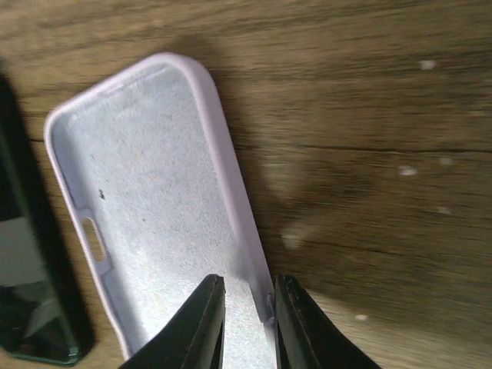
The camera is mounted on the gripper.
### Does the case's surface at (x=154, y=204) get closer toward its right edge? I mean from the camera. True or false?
True.

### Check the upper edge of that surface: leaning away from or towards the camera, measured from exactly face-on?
Towards the camera.

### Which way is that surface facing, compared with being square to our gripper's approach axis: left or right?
Left.

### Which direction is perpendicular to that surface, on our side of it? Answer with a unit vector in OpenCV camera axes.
x=-0.41, y=0.25, z=-0.88

